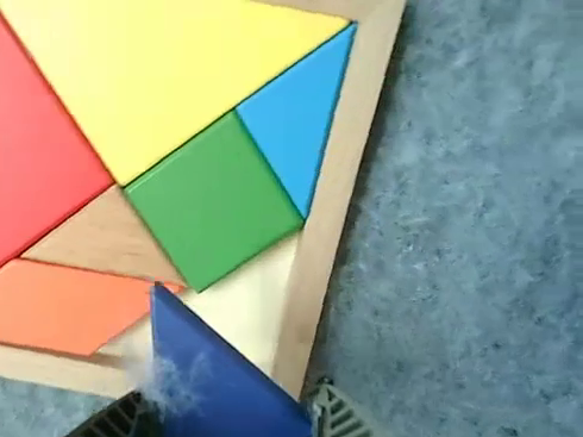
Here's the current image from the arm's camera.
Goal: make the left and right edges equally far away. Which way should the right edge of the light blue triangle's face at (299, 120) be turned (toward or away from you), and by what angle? turn it 6° toward me
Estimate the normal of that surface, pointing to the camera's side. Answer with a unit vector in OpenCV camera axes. [0.09, 0.21, -0.97]
